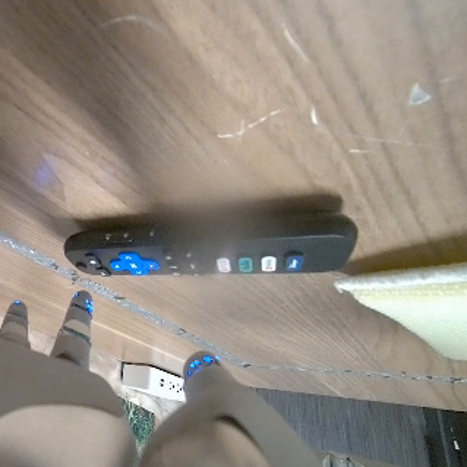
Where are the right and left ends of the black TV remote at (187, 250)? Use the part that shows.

(356, 243) and (65, 255)

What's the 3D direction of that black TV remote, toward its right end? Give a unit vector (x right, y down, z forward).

[1.00, -0.05, -0.03]

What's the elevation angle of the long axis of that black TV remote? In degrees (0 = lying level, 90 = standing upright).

0°

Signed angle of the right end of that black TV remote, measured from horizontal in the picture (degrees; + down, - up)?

-2

